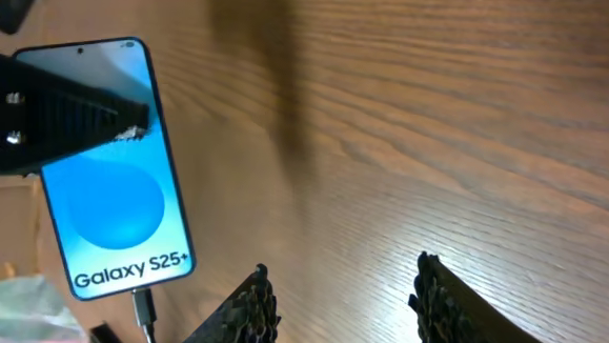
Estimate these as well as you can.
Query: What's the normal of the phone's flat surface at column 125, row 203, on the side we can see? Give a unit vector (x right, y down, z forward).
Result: (0.12, 0.02, -0.99)
